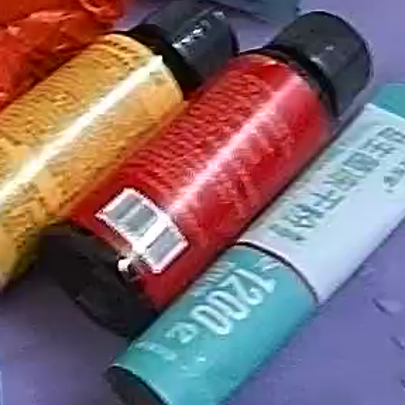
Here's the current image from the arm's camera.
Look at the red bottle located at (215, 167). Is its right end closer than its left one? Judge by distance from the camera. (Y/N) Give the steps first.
Ends: right (354, 30); left (76, 304)
Axis, left to right (right, down, forward): x=0.60, y=-0.61, z=0.52
Result: N
